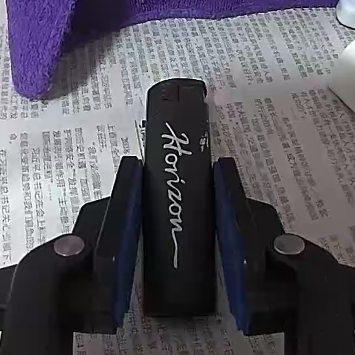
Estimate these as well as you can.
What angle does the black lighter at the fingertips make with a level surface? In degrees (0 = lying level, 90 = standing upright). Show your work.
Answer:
Ends: lower (x=178, y=318); upper (x=176, y=78)
Axis, upper to lower (right, down, forward): [0.01, 0.96, -0.29]
Up: [0.05, -0.41, -0.91]
Result: 7 degrees
